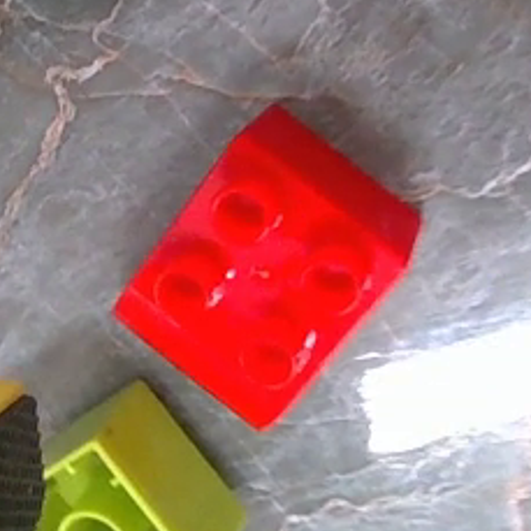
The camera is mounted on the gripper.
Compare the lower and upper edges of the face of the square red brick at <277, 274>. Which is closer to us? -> Upper
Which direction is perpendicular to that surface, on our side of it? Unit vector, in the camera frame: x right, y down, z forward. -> x=-0.29, y=0.39, z=-0.87
